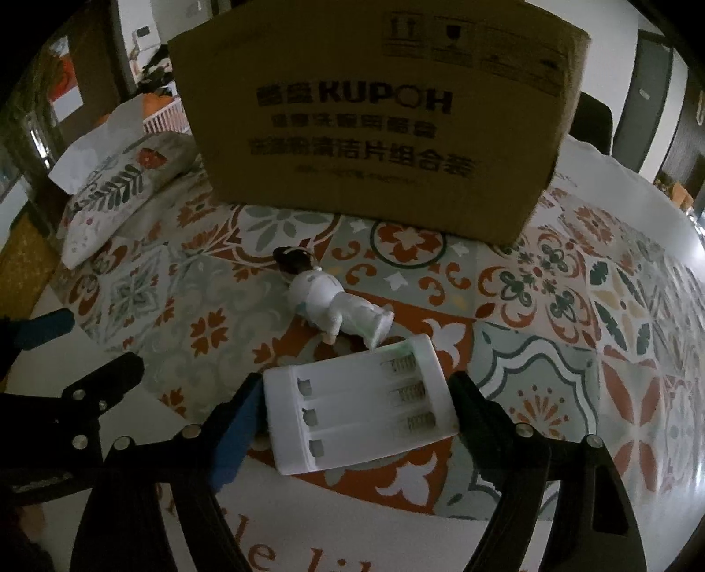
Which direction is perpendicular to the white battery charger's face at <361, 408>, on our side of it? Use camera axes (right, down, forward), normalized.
[-0.06, -0.55, -0.83]

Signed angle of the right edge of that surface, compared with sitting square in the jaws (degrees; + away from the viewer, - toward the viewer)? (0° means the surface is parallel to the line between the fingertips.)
-3

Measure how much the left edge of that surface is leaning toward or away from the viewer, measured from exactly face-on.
away by 2°

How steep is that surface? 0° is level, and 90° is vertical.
2°

